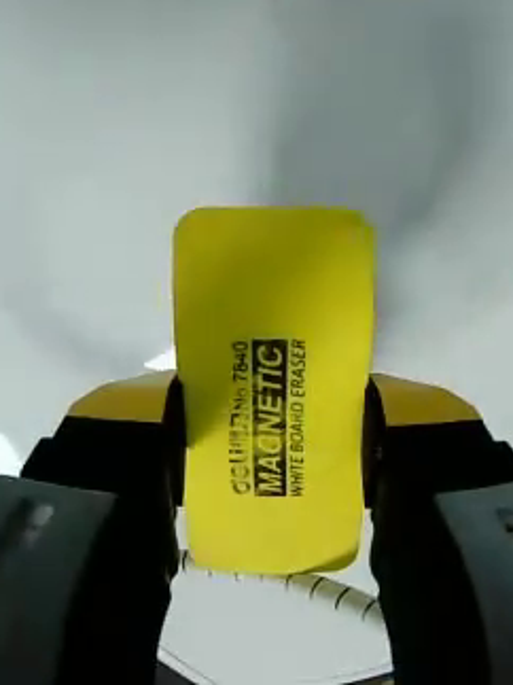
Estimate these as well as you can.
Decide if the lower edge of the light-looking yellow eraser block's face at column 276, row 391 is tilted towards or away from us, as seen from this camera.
Away
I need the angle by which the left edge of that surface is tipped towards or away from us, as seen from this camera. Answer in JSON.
{"direction": "none", "degrees": 0}
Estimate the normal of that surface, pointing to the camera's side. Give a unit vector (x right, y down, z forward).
[-0.04, 0.20, -0.98]
